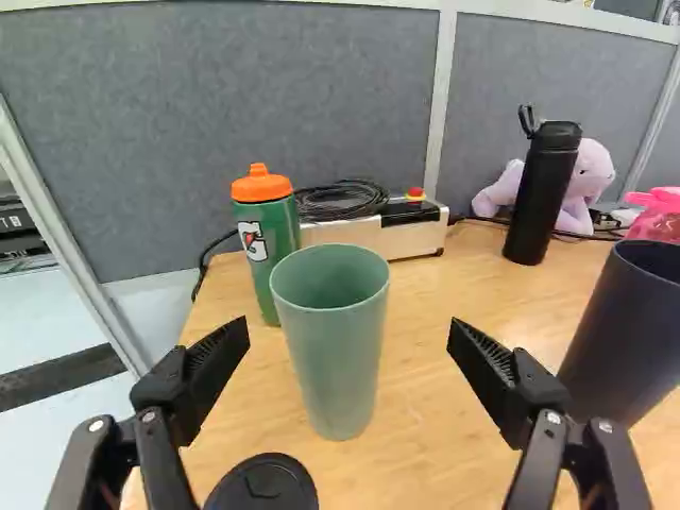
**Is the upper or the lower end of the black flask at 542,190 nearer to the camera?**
The upper end

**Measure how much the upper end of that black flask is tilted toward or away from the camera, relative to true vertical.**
3° away from the camera

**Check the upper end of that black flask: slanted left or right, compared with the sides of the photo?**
Right

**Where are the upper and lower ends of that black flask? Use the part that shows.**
564,102 and 521,264

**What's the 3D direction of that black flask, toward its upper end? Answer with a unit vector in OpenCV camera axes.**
(-0.07, -0.91, -0.41)

